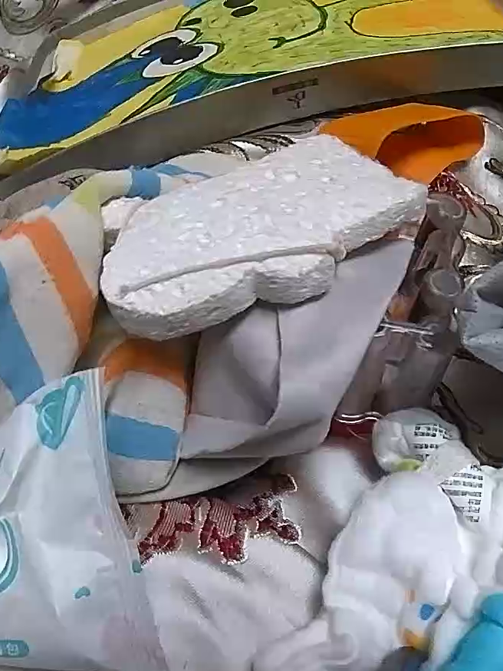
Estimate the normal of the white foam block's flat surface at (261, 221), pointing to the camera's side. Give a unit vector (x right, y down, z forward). x=-0.08, y=-0.68, z=-0.73
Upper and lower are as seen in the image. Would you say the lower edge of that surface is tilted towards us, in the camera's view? Yes.
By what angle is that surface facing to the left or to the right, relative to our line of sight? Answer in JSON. {"direction": "left", "degrees": 4}
